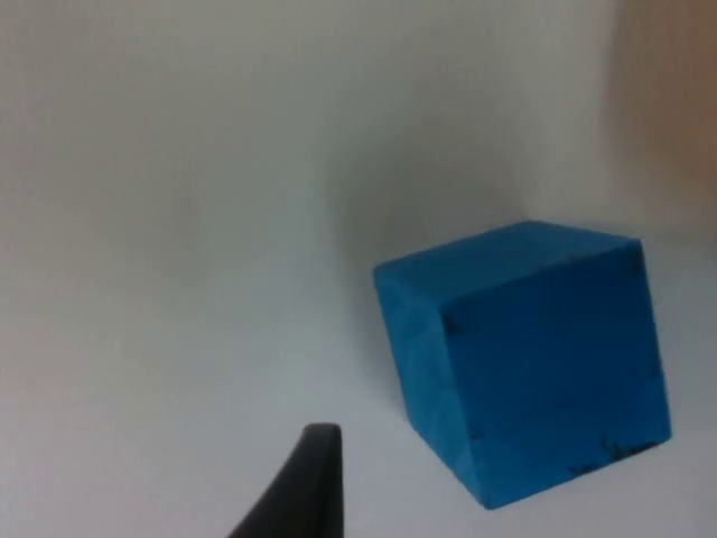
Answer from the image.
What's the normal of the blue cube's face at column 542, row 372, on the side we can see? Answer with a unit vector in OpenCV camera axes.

(0.24, 0.10, -0.96)

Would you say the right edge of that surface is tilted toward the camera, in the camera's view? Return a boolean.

False

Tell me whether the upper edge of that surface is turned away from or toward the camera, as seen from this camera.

Toward the camera

